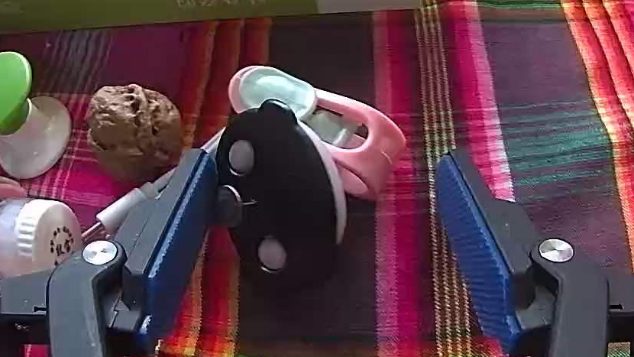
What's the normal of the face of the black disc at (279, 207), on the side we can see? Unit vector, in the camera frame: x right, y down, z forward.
x=-0.28, y=0.19, z=-0.94

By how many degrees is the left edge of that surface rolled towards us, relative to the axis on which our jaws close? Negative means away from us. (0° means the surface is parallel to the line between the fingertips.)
-16

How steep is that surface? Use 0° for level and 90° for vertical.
36°

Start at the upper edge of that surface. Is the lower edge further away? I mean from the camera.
yes

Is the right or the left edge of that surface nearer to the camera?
right

